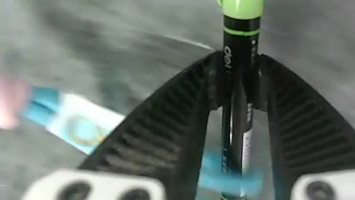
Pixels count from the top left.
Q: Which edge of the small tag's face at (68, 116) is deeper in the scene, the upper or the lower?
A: lower
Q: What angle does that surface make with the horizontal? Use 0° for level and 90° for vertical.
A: 3 degrees
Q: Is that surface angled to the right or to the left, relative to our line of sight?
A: left
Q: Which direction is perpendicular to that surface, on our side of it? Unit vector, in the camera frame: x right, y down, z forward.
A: x=-0.18, y=0.53, z=-0.83
